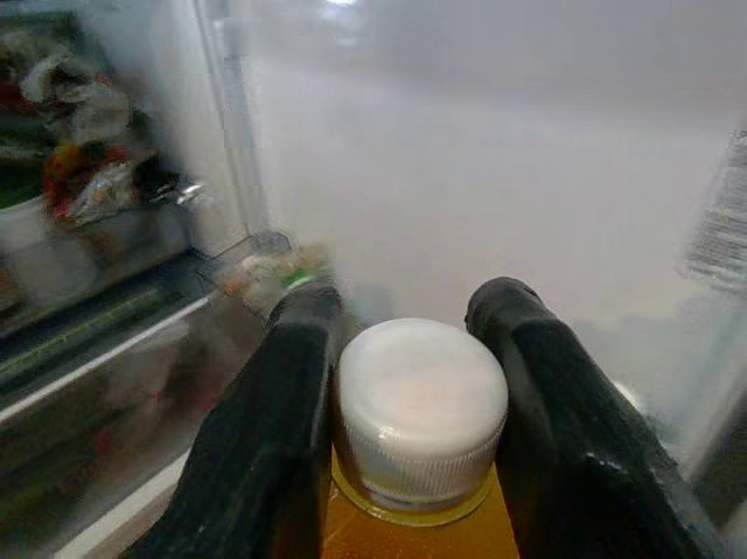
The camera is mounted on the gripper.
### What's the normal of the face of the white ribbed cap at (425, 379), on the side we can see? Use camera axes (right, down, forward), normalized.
x=0.01, y=-0.80, z=-0.61

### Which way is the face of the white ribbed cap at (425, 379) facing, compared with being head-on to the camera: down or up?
up

